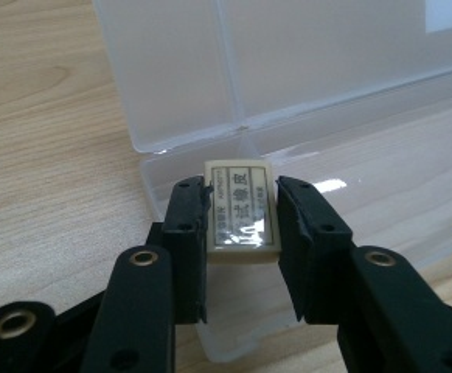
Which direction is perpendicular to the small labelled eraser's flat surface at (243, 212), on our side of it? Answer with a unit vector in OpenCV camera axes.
x=0.06, y=-0.49, z=-0.87
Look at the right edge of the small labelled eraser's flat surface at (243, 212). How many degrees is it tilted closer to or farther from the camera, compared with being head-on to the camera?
7° farther from the camera
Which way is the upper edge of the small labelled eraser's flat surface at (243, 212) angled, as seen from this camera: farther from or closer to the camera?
farther from the camera
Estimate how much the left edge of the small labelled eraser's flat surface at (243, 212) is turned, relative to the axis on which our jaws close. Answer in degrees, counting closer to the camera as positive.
1
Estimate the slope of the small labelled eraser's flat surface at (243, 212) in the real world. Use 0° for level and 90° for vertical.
5°
